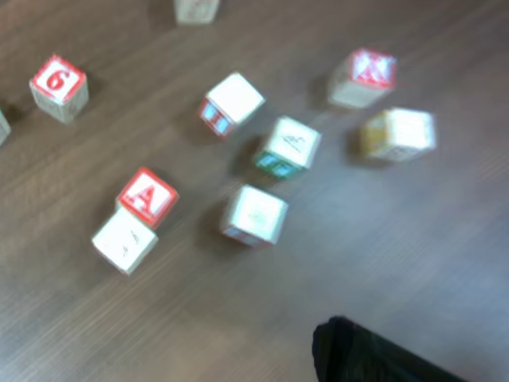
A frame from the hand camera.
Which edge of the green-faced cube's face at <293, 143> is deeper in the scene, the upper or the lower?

the upper edge

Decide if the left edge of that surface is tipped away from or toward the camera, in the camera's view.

toward the camera

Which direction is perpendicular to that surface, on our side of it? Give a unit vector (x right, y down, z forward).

(0.39, -0.24, -0.89)

